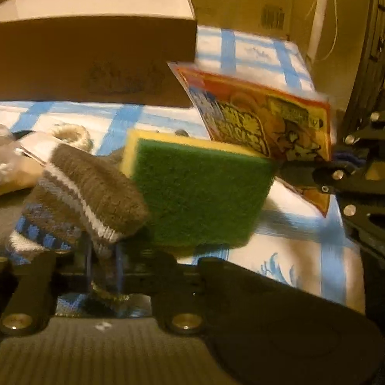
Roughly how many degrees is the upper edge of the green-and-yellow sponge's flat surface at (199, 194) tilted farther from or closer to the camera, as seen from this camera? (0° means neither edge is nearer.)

Closer to the camera by 37 degrees

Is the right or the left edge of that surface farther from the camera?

The right edge

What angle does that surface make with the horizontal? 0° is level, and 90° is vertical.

74 degrees

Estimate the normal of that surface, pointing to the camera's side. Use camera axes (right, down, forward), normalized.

x=0.29, y=0.56, z=-0.77

